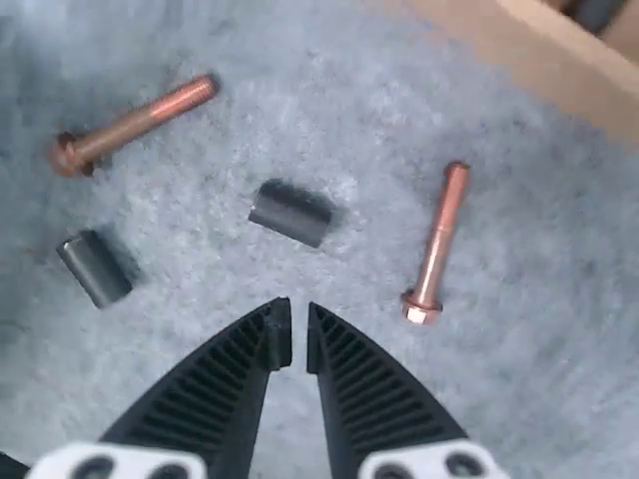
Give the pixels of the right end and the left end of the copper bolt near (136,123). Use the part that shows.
(214,83) and (52,167)

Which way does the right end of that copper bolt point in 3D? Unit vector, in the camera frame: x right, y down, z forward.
x=0.89, y=-0.44, z=-0.08

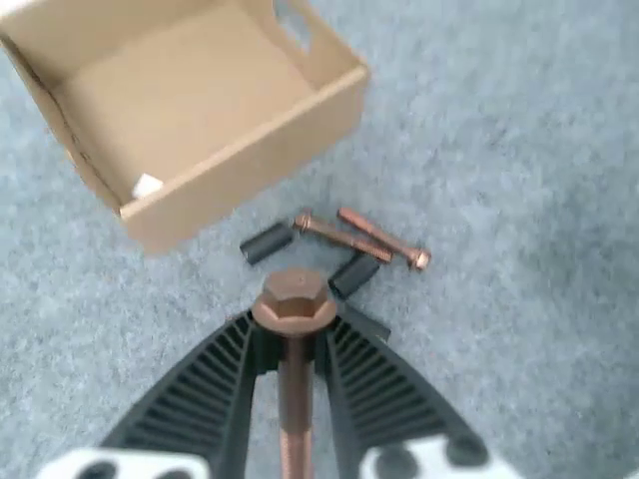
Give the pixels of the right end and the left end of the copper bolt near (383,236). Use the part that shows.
(427,264) and (339,209)

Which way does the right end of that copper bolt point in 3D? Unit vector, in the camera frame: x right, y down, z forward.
x=0.80, y=0.53, z=-0.27

